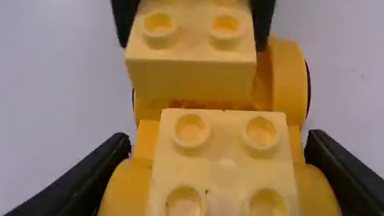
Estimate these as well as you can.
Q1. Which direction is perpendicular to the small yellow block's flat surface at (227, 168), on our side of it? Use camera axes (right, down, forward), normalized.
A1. x=-0.07, y=-0.48, z=-0.87

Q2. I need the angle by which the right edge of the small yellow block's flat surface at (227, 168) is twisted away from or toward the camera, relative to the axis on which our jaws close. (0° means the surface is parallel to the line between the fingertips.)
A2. away from the camera by 1°

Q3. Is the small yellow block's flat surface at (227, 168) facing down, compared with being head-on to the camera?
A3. nope

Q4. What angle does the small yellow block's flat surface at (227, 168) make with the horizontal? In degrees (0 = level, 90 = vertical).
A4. 2°

